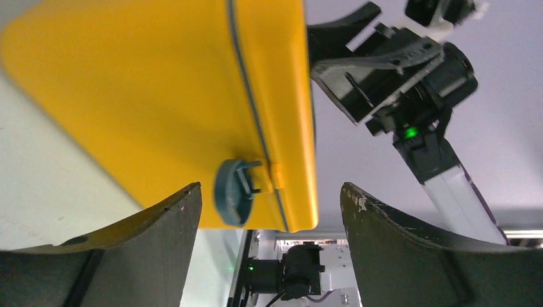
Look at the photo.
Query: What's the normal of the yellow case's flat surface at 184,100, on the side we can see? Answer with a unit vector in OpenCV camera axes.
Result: x=-0.04, y=0.75, z=-0.66
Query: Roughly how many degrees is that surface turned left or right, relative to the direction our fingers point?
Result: 2 deg left
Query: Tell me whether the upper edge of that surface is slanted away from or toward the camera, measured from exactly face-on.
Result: toward the camera
